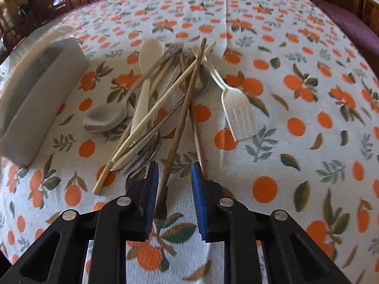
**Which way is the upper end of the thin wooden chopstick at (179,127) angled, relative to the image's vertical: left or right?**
Right

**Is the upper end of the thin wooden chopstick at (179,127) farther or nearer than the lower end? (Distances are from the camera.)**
Farther

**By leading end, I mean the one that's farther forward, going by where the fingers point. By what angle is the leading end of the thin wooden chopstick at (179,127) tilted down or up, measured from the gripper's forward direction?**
Up by 48°

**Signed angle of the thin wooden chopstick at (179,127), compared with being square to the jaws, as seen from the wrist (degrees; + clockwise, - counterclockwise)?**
20

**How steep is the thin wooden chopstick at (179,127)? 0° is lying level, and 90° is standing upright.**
4°

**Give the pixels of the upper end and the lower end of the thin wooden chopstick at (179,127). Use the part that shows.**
(204,38) and (154,216)

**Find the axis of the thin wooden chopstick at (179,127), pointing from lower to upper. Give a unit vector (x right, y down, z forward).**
[0.22, -0.90, 0.38]

